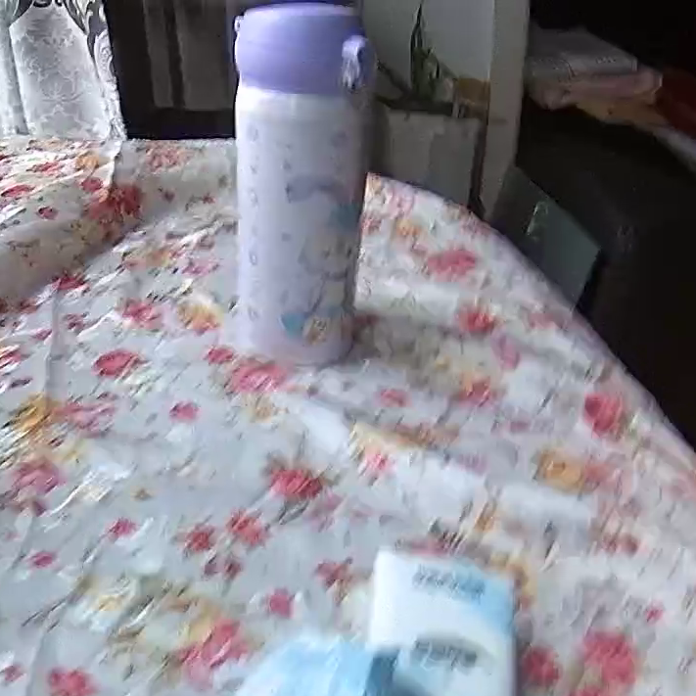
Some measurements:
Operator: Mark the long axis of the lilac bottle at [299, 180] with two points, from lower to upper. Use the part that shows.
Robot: [293, 363] and [297, 1]
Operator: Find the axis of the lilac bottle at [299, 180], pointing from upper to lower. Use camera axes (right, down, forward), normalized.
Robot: x=-0.11, y=0.86, z=0.49
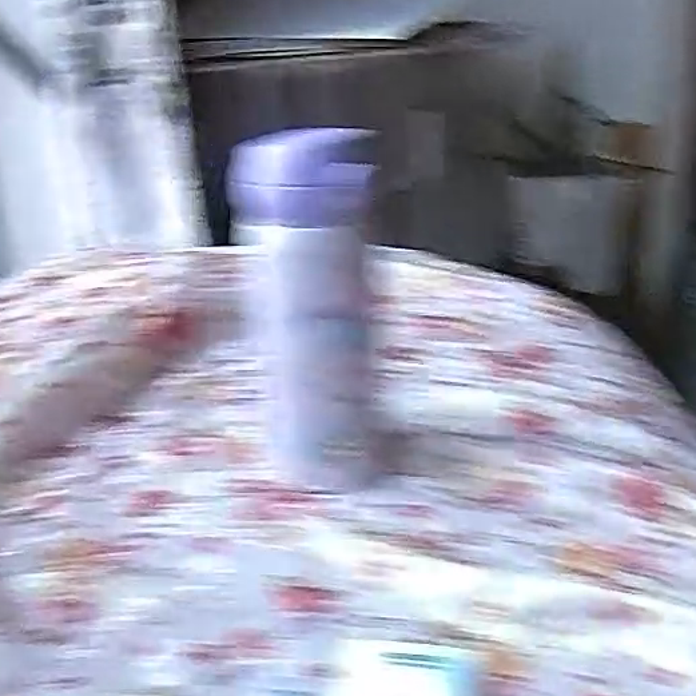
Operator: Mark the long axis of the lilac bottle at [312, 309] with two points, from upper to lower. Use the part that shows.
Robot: [304, 129] and [323, 490]
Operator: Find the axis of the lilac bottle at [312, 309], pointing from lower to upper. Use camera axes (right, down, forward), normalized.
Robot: x=-0.04, y=-0.92, z=-0.39
